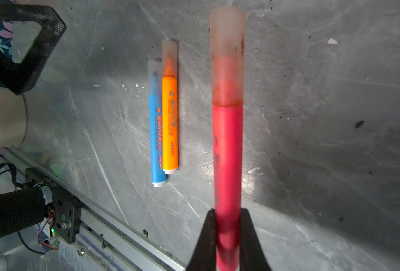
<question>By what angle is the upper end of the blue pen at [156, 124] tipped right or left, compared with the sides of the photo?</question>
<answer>1 degree left</answer>
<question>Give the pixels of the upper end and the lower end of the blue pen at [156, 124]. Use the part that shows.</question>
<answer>[155, 60] and [157, 187]</answer>
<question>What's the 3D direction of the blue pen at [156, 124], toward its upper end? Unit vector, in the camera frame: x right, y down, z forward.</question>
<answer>x=-0.02, y=-1.00, z=-0.03</answer>
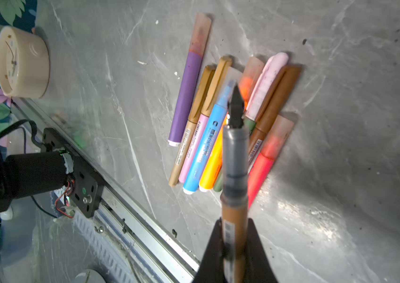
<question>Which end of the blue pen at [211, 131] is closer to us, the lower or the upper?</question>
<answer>upper</answer>
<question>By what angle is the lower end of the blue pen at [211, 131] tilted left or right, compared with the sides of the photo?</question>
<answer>21 degrees left</answer>
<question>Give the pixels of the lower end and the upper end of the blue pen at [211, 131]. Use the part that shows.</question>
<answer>[187, 193] and [235, 69]</answer>
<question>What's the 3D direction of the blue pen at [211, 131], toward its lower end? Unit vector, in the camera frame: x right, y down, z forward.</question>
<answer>x=-0.35, y=0.89, z=0.28</answer>
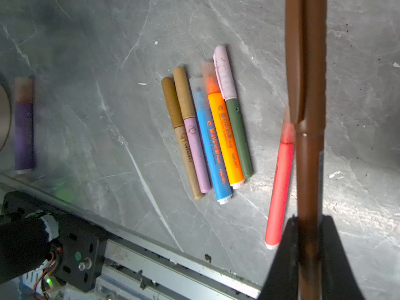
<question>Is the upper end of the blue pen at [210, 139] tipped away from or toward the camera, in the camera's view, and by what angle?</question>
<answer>7 degrees away</answer>
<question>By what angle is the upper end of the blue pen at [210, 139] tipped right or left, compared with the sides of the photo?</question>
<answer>14 degrees left</answer>
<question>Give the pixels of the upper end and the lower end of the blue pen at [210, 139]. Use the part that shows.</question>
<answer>[195, 77] and [225, 203]</answer>
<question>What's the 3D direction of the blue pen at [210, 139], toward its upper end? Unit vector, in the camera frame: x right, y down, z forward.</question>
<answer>x=-0.25, y=-0.96, z=0.09</answer>
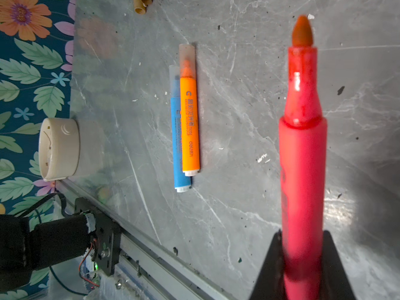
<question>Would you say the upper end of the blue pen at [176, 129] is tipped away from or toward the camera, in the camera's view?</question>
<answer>away</answer>
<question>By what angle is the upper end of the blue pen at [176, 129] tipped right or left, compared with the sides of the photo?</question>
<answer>2 degrees left</answer>
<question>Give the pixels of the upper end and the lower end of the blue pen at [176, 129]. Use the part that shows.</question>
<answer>[174, 65] and [178, 192]</answer>
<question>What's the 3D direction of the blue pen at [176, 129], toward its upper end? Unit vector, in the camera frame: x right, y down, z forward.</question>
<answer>x=-0.07, y=-0.99, z=0.08</answer>
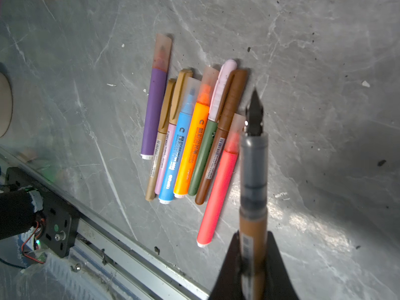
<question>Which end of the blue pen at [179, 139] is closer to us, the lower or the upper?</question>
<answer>upper</answer>
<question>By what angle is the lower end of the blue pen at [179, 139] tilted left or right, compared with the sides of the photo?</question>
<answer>14 degrees left</answer>
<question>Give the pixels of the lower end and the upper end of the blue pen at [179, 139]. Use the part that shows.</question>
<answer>[163, 203] and [195, 78]</answer>
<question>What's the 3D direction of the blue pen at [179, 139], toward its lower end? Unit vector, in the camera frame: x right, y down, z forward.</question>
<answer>x=-0.26, y=0.95, z=0.20</answer>
